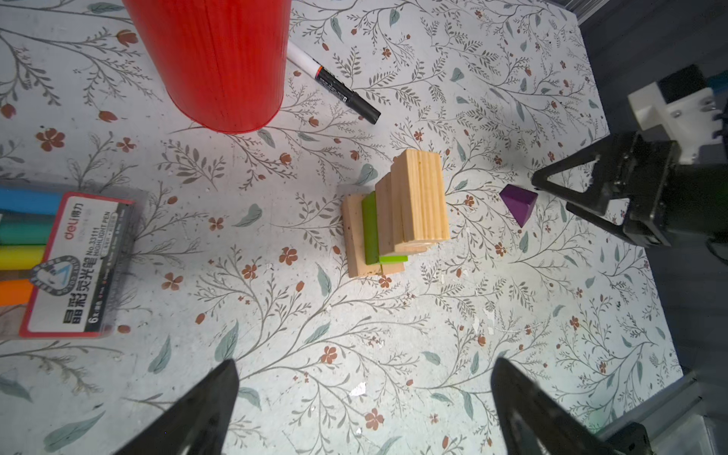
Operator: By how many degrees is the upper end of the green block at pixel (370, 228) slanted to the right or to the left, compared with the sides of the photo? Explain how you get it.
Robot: Ends: upper (368, 191); lower (372, 264)
Result: to the left by 4 deg
